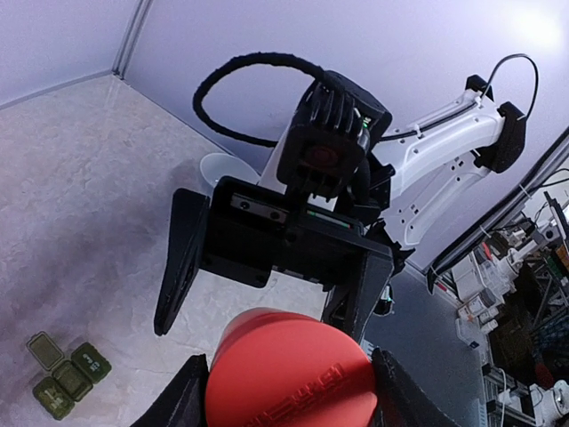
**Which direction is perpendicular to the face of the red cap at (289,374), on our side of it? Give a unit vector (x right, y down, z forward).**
[0.14, -0.34, -0.93]

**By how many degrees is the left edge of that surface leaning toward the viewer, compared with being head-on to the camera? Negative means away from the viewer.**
9

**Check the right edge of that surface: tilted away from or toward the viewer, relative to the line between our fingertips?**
Away

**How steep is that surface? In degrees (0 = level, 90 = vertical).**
35 degrees

